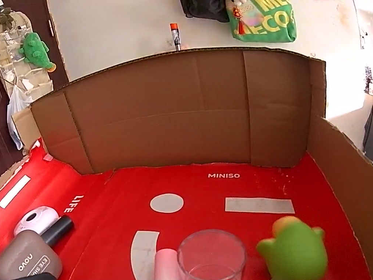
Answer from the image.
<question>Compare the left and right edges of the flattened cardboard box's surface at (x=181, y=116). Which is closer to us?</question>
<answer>Right</answer>
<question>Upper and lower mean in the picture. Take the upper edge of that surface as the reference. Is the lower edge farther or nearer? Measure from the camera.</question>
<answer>Farther</answer>
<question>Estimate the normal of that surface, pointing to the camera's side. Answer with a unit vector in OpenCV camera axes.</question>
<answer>[-0.17, 0.34, -0.93]</answer>
